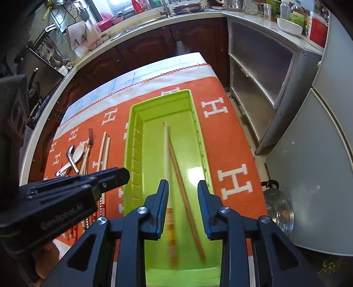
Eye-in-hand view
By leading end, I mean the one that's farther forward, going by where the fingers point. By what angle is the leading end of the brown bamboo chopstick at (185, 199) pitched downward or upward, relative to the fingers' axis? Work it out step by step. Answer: Ends: upper (168, 136); lower (203, 260)
Axis, lower to upper (right, down, forward): x=-0.23, y=-0.80, z=0.55
Fingers: x=0.04, y=-0.20, z=0.98
Result: 45° up.
